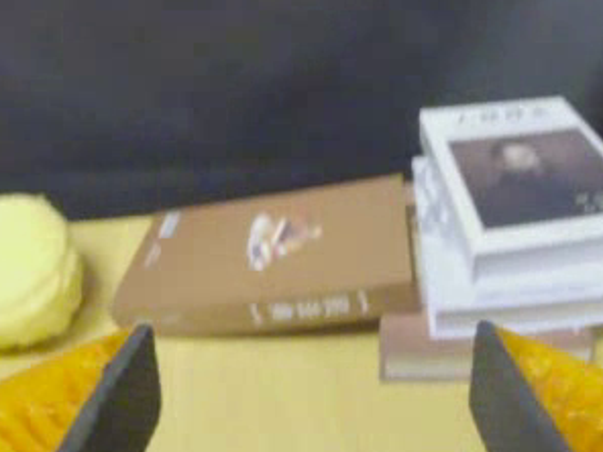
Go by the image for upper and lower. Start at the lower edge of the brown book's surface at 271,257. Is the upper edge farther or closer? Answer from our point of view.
farther

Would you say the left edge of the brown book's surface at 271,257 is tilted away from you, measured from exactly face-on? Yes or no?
yes

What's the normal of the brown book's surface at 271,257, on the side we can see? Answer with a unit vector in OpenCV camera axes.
(-0.25, -0.80, -0.54)

